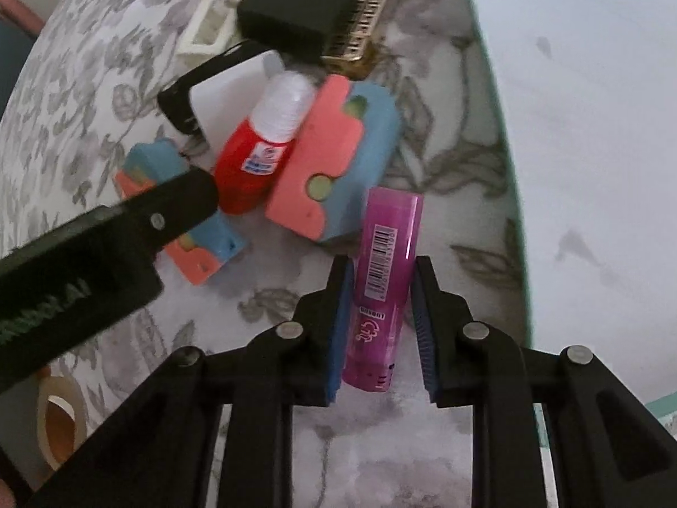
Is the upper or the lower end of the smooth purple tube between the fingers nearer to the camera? The upper end.
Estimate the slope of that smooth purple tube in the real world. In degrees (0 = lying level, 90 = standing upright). 9°.
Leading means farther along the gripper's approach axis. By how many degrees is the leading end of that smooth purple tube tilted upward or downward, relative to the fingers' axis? 70° upward.
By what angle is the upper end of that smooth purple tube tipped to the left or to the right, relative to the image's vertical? 8° to the right.
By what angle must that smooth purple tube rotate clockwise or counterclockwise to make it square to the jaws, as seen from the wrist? Turn it 8° counterclockwise.
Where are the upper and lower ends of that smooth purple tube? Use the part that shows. x=395, y=189 and x=366, y=390
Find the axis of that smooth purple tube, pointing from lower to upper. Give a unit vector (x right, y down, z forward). [0.13, -0.98, -0.14]
